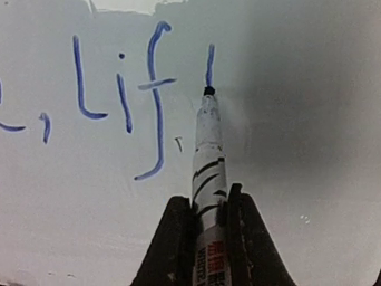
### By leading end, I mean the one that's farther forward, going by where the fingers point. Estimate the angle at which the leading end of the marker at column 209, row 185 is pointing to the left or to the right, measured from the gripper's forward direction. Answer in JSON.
{"direction": "none", "degrees": 0}

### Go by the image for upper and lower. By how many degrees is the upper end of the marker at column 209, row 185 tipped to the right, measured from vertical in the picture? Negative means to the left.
-1

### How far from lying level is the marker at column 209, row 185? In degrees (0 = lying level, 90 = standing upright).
36°

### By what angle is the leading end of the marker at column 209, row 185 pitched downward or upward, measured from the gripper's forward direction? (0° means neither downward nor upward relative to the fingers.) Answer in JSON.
{"direction": "down", "degrees": 13}

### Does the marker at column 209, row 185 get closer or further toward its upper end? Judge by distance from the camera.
further

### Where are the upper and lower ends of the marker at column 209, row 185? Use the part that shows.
column 208, row 85 and column 211, row 285

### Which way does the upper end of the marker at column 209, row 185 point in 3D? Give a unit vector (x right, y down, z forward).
[0.04, -0.52, 0.85]

